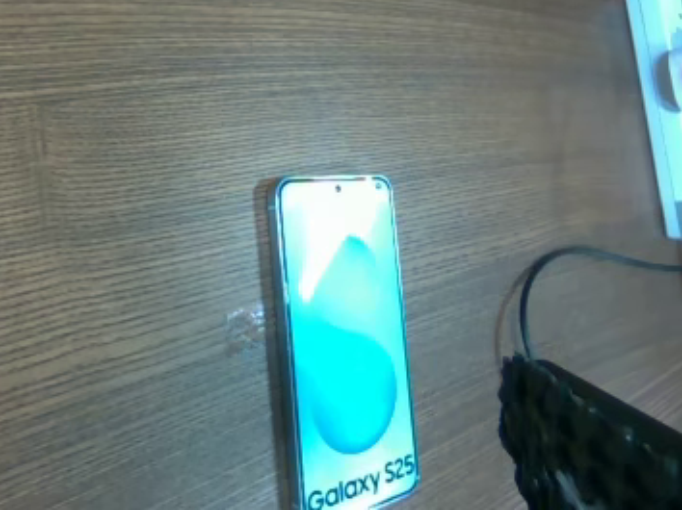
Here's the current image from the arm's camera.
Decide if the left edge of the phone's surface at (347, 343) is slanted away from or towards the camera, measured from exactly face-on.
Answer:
Towards the camera.
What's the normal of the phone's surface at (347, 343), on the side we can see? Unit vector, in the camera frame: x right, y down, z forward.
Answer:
[0.67, -0.02, -0.74]
